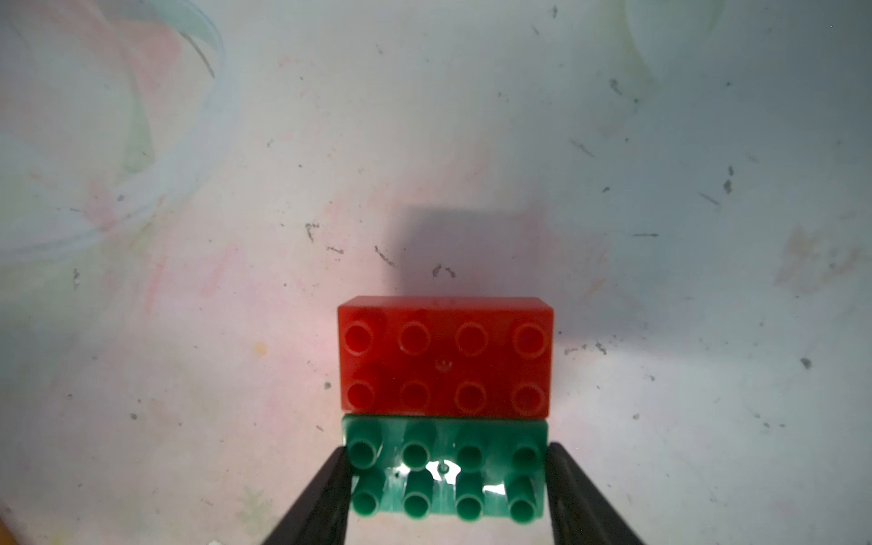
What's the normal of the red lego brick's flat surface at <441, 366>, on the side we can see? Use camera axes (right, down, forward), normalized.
x=-0.05, y=0.06, z=-1.00
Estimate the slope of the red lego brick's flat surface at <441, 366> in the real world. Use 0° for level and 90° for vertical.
5 degrees
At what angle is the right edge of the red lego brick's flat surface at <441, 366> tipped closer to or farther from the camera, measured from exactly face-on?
closer by 2 degrees
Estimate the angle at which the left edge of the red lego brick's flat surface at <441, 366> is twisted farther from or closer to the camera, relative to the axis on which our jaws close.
farther by 2 degrees
